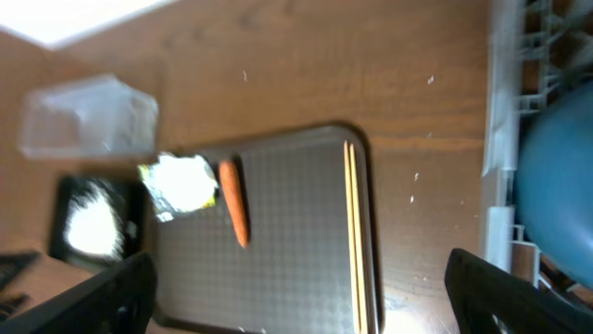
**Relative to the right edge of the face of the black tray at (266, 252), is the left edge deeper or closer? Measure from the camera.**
deeper

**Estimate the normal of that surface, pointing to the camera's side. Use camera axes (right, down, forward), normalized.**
x=-0.45, y=-0.11, z=-0.88

